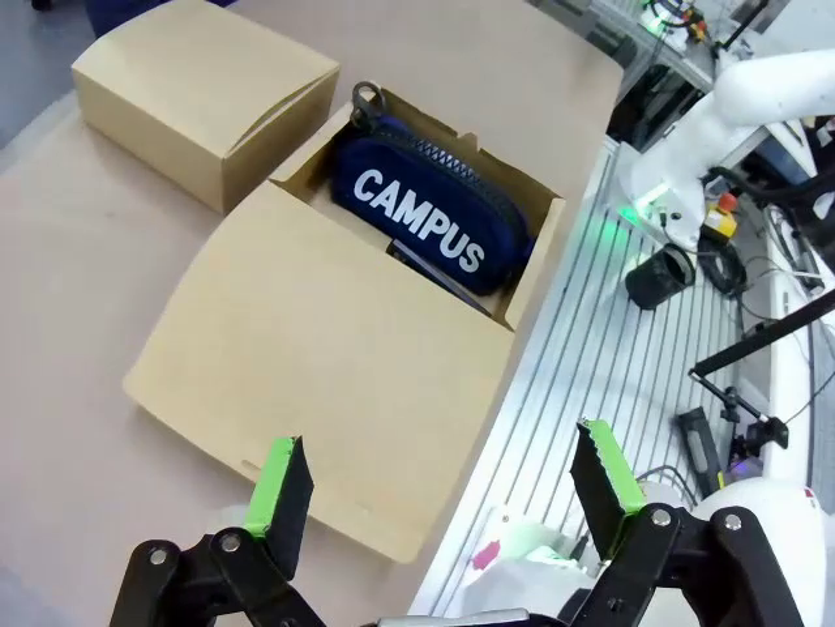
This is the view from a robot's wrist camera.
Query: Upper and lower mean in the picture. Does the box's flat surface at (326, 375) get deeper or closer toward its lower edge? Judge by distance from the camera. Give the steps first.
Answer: Normal (right, down, forward): (0.34, -0.41, -0.84)
Result: closer
